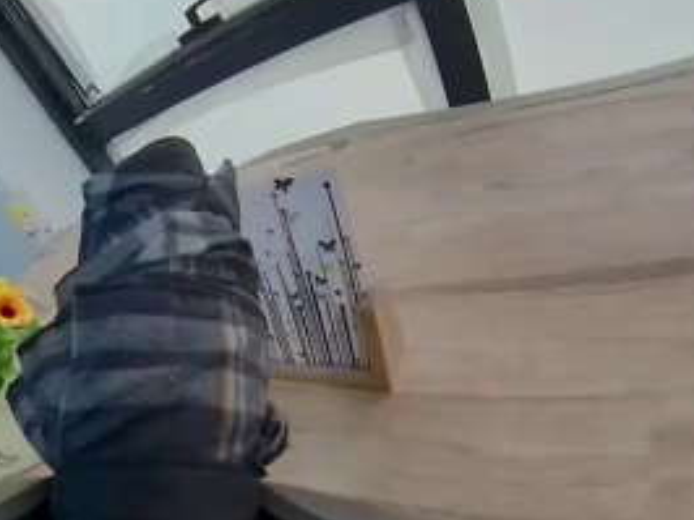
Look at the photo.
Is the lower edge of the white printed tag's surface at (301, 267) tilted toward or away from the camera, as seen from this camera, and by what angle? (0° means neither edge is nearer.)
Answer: 29° away
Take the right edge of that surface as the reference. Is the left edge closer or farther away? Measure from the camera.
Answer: farther away
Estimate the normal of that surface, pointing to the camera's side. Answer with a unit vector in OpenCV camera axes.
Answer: [-0.27, 0.44, -0.86]
